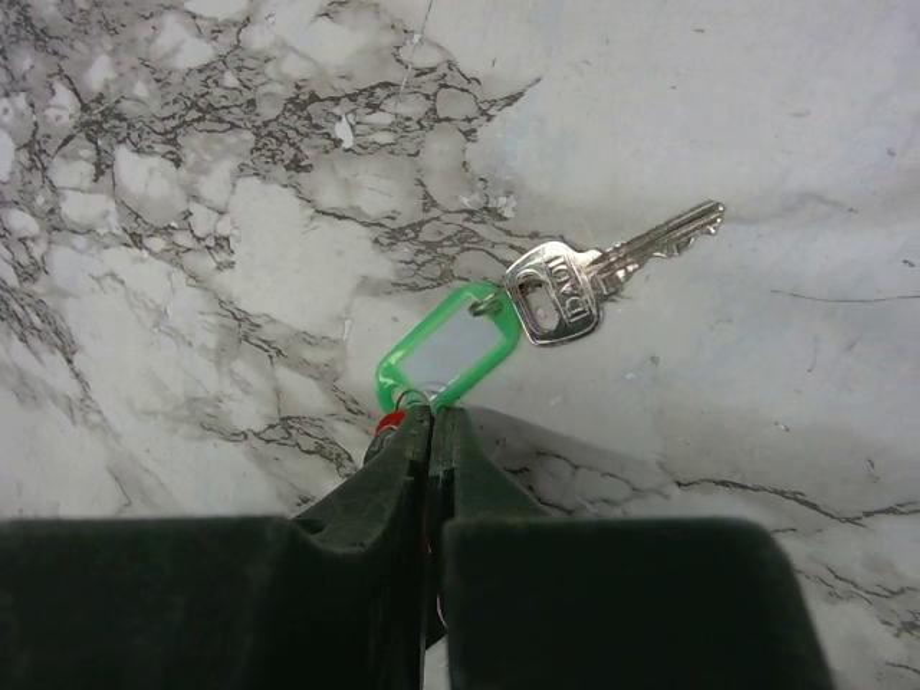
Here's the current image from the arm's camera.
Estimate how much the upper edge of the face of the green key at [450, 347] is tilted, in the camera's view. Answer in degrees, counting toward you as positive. 6
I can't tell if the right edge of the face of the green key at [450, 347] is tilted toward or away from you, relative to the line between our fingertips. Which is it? toward me
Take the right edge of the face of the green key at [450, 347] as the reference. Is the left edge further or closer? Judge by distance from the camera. further
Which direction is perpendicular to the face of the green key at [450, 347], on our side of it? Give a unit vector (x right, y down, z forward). (-0.39, 0.09, -0.91)
